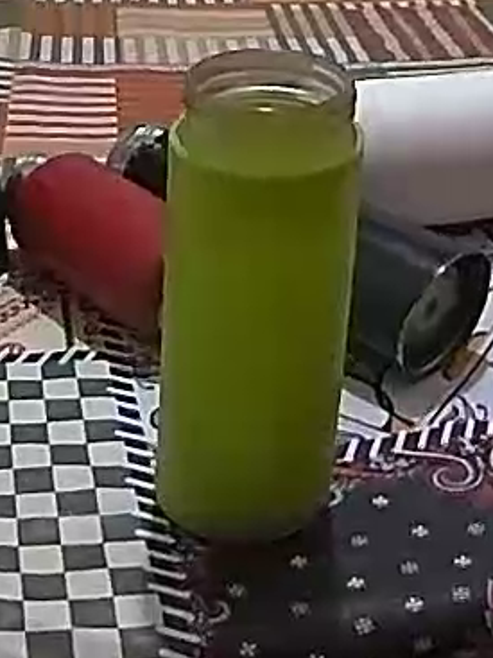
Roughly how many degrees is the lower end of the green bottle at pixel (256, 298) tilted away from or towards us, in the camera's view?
32° away from us

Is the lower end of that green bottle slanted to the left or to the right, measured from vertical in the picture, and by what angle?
5° to the left

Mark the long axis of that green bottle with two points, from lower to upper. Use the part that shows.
(232, 541) and (274, 51)

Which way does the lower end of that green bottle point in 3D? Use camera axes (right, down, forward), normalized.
(-0.06, 0.84, 0.53)

